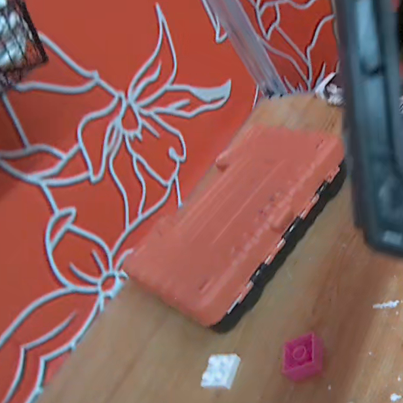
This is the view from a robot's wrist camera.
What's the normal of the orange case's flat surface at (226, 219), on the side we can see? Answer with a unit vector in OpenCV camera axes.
[-0.56, -0.68, -0.48]

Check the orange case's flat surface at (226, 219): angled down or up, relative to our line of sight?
Up

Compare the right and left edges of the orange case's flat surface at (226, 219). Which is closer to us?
The right edge

